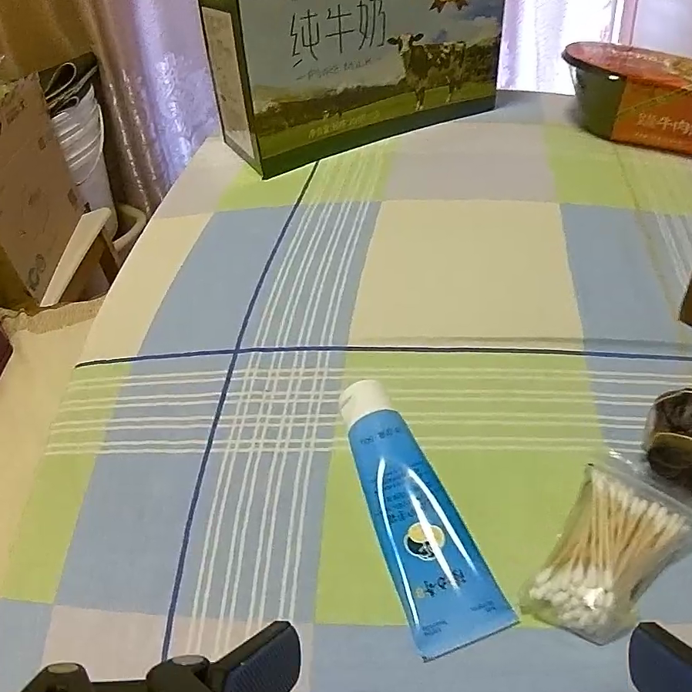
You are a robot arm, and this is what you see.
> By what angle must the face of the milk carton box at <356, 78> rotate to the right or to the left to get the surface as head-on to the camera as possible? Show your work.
Normal (right, down, forward): [0.51, 0.57, -0.64]
Result: Turn it left by 31°.
